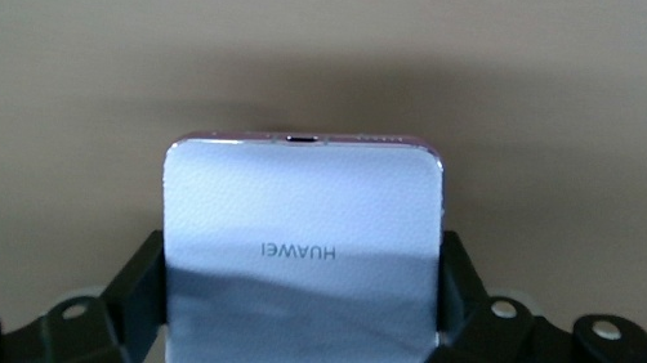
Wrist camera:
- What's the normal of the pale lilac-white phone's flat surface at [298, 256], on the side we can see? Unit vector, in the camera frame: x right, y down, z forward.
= x=-0.04, y=0.25, z=-0.97
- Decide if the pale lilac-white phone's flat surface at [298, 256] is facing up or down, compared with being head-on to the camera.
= Down
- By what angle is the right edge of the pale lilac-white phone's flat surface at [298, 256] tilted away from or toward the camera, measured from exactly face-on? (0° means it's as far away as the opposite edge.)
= 6° toward
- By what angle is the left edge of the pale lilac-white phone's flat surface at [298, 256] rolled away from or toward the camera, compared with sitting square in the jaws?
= 1° away
